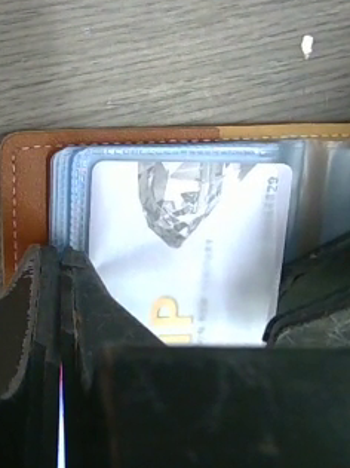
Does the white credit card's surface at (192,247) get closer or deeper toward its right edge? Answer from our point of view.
deeper
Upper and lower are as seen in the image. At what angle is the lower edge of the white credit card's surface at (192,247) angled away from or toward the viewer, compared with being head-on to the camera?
16° away
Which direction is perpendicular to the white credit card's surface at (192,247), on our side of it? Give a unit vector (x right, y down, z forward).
(0.32, 0.24, -0.92)
